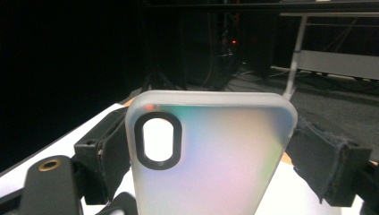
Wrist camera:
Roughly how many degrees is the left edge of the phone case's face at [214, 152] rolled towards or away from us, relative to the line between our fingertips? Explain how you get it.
Normal (right, down, forward): [0.06, 0.50, -0.87]
Line between the fingertips: [1.00, 0.01, 0.01]
Result: Towards by 3 deg
